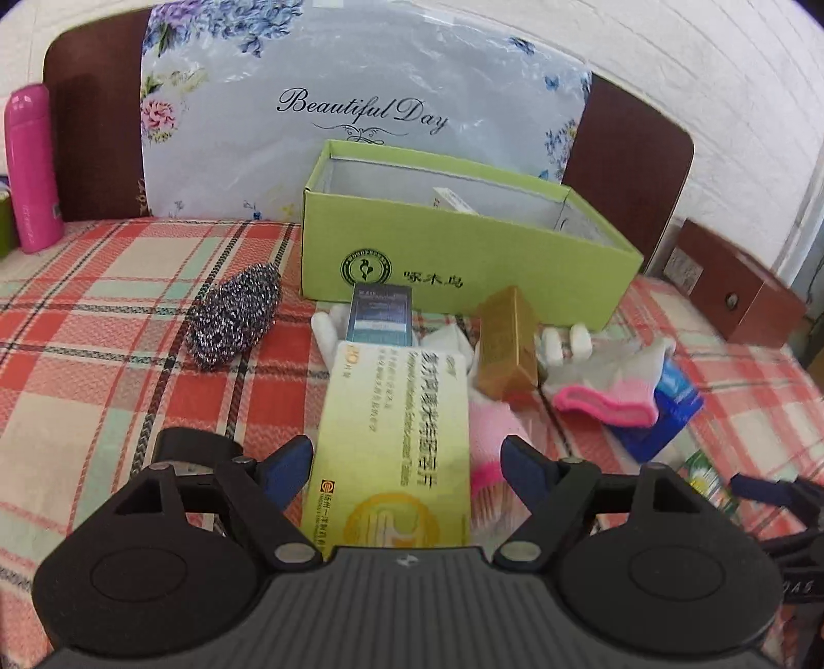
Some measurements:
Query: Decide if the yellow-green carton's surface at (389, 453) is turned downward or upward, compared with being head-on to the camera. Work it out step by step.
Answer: Normal (right, down, forward): (0.07, -0.57, -0.82)
Result: up
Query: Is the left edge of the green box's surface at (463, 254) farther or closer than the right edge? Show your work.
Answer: Normal (right, down, forward): (0.09, 0.68, -0.73)
Result: closer
